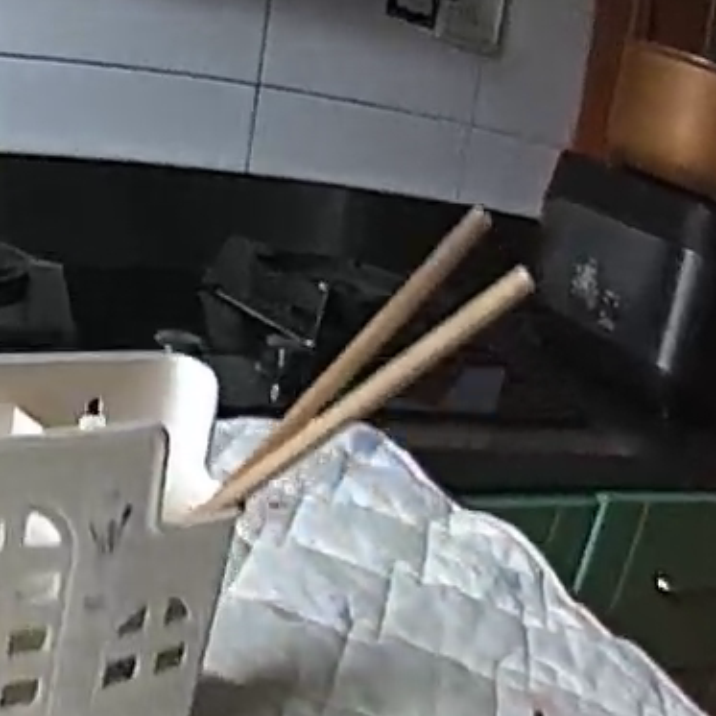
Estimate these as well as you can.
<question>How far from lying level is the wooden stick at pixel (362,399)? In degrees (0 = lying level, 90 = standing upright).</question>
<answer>49 deg</answer>
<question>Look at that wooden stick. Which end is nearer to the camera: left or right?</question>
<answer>the right end</answer>
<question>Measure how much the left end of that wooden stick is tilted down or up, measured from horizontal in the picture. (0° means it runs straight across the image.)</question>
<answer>35 deg down</answer>
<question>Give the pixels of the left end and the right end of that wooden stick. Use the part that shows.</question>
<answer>(187,523) and (535,275)</answer>
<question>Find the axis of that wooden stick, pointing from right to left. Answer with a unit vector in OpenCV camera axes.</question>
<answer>(-0.80, 0.58, 0.13)</answer>
